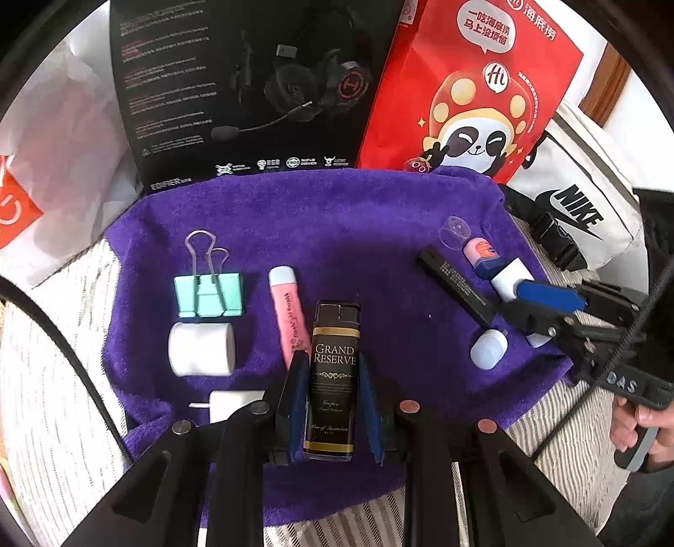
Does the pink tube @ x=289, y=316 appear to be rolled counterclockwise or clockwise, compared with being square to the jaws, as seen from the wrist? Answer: CCW
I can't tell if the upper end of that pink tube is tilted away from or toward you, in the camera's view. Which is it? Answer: away
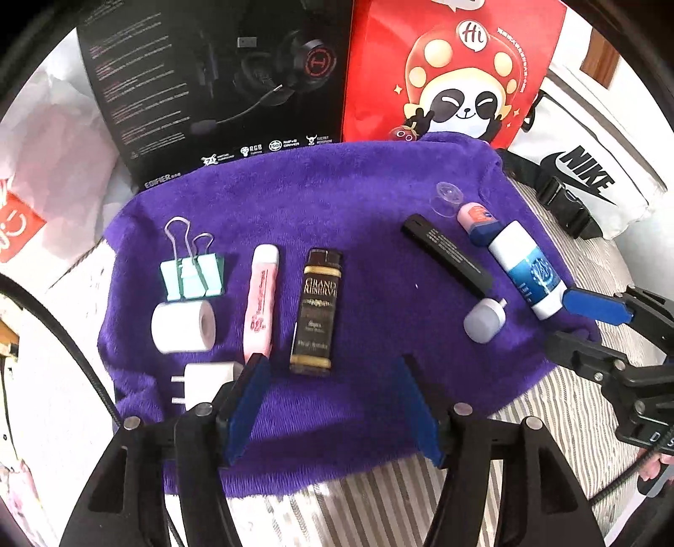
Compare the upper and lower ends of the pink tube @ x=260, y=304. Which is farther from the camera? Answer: upper
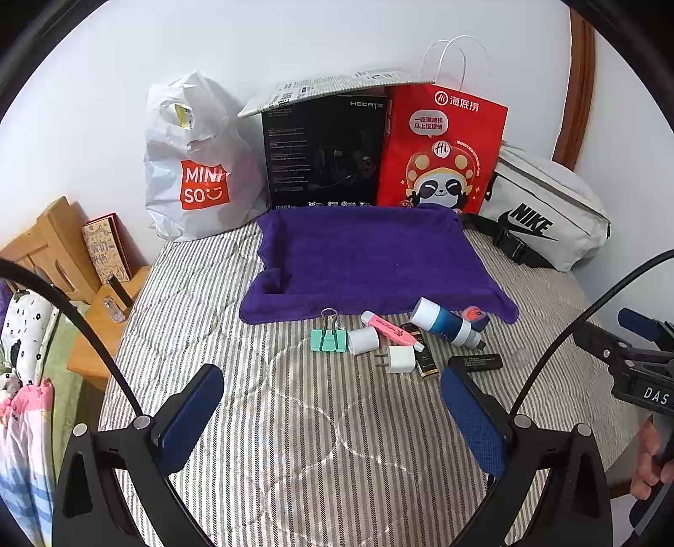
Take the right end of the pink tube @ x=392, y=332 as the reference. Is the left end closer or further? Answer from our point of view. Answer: further
